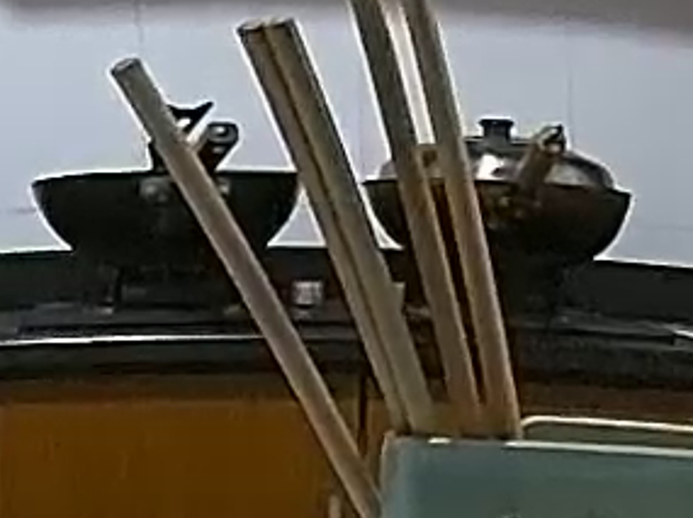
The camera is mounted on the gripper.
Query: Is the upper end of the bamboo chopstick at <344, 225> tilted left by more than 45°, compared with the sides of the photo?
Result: no
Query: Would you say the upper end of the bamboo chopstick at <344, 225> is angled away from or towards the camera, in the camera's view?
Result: towards
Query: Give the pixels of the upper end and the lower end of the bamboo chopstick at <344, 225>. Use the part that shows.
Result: <264, 18> and <419, 435>
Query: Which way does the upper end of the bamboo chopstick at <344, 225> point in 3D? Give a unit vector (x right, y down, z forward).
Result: [-0.31, -0.91, -0.28]
